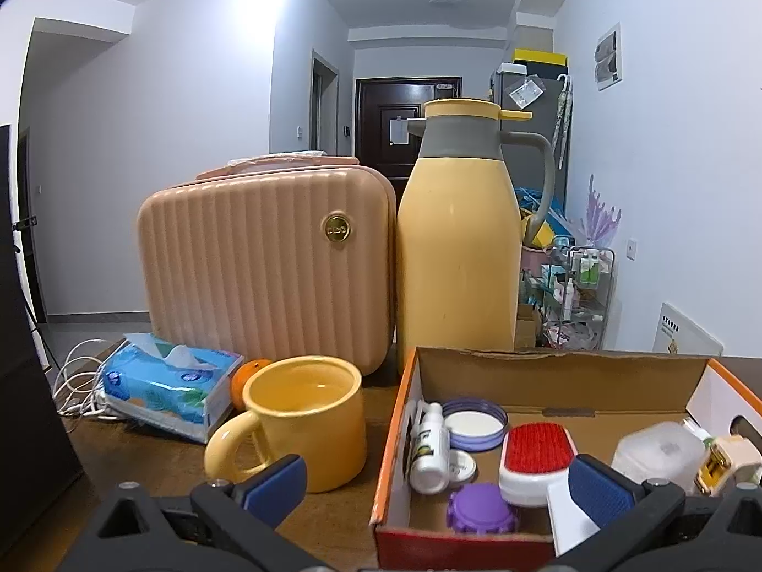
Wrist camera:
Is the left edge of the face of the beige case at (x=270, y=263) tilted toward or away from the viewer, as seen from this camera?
away from the viewer

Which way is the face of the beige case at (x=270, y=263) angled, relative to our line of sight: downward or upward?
downward

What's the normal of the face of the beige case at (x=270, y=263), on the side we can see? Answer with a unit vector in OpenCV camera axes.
x=-0.11, y=0.26, z=-0.96

